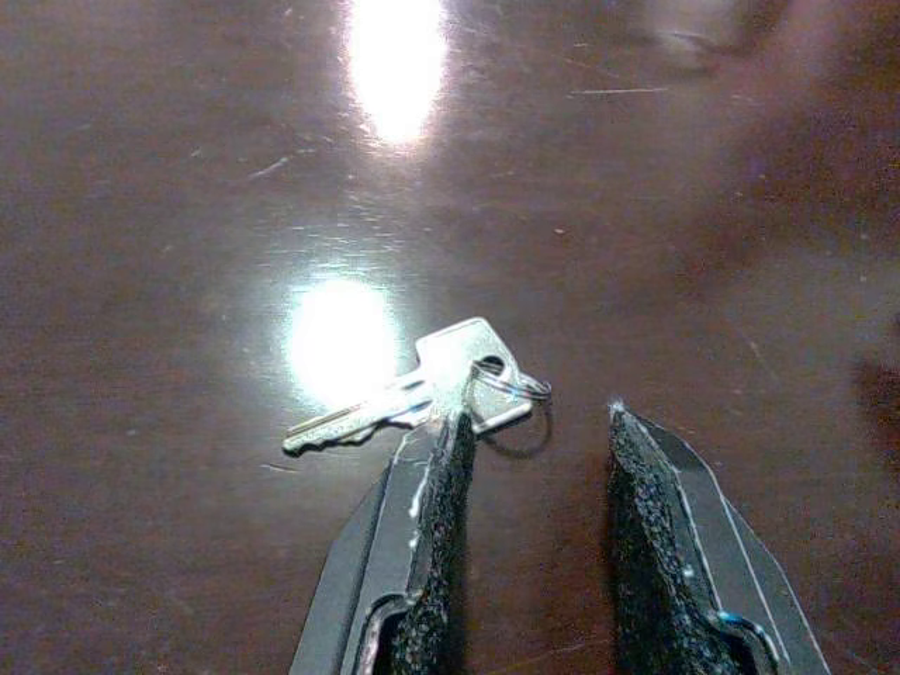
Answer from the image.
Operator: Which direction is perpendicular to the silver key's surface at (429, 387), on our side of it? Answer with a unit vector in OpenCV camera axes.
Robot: x=0.07, y=-0.55, z=-0.83
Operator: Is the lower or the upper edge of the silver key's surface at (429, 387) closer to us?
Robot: the lower edge
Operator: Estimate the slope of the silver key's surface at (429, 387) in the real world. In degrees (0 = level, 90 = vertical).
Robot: 1°
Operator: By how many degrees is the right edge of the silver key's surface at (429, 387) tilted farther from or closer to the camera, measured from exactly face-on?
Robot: farther from the camera by 3°
